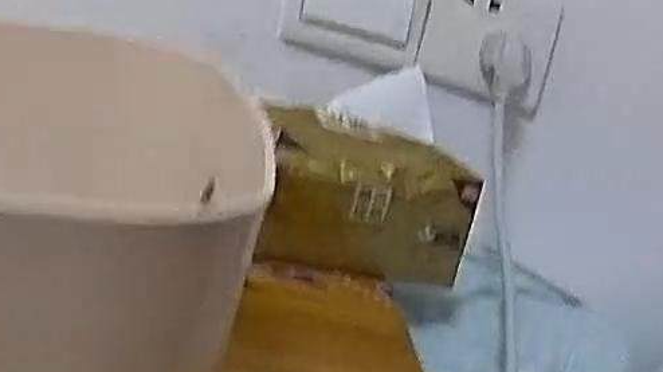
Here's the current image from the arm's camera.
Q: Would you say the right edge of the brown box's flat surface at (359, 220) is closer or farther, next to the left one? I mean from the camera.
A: farther
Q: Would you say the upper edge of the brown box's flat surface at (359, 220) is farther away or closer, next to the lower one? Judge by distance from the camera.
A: closer
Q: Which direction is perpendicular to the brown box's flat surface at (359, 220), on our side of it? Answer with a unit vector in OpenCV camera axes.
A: [0.36, 0.38, -0.85]
